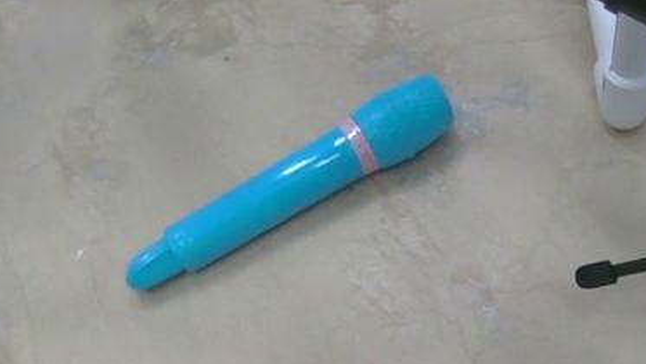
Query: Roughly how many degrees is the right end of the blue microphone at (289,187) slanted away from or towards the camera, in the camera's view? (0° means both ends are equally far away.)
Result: 0°.
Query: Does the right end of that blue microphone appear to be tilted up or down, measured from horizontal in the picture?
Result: Up.
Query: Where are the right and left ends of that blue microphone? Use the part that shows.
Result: (447,97) and (126,281)
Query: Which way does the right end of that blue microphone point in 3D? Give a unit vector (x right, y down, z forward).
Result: x=0.86, y=-0.50, z=0.04
